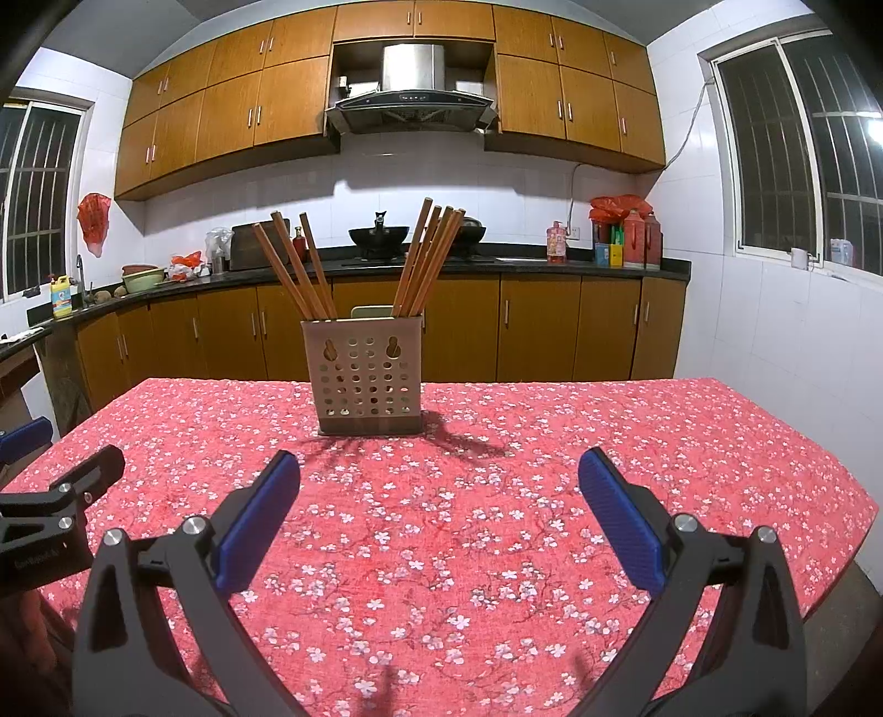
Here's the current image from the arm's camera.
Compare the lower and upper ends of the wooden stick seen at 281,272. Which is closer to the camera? The upper end
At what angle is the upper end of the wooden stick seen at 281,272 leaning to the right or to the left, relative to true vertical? 26° to the left
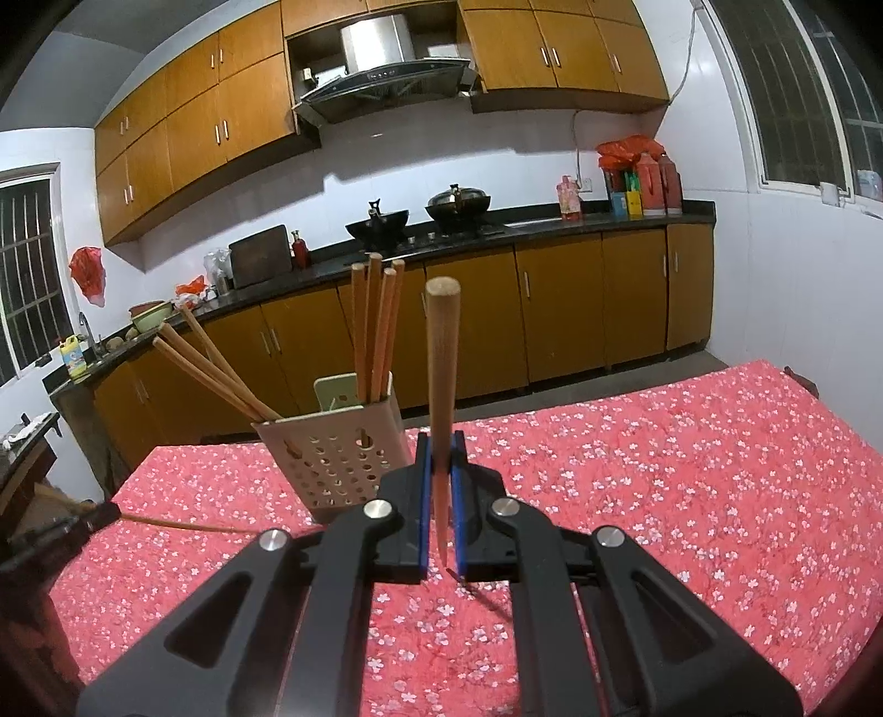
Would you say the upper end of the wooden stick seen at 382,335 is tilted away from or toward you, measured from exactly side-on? Toward me
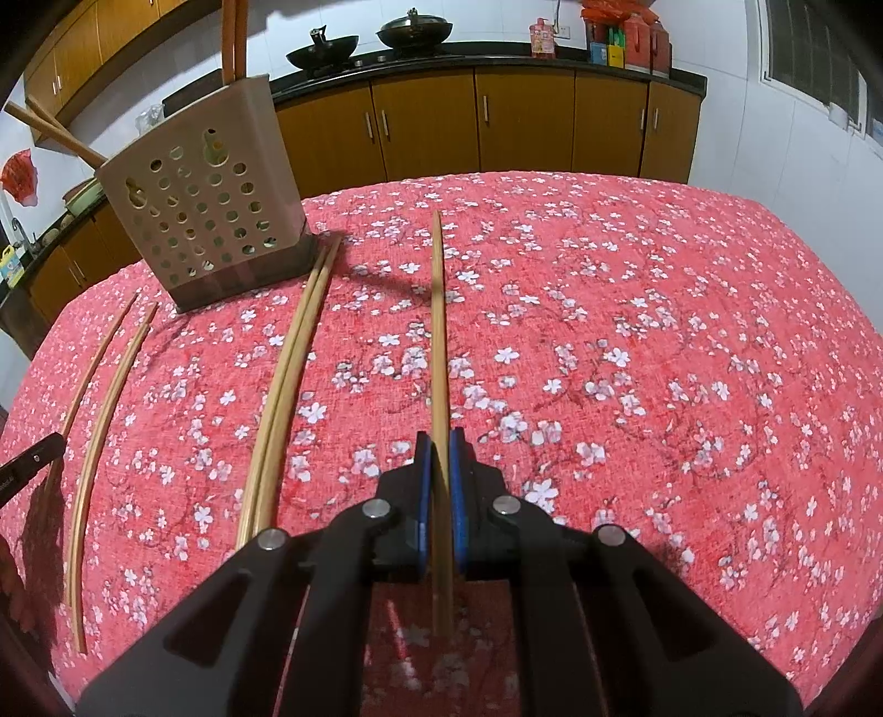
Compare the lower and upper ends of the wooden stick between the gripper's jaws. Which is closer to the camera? The lower end
